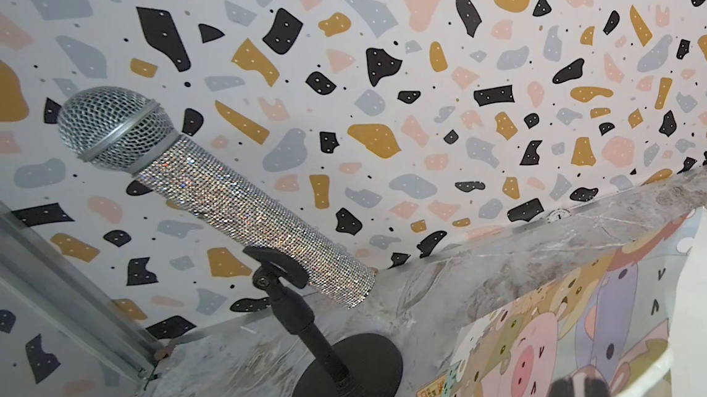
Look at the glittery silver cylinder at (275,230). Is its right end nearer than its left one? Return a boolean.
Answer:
False
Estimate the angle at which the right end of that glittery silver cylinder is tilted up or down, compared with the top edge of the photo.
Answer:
Down by 32 deg.
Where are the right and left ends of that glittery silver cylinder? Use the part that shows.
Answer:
(370,289) and (156,156)
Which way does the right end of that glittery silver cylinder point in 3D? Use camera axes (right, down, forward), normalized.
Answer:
(0.73, 0.60, 0.32)
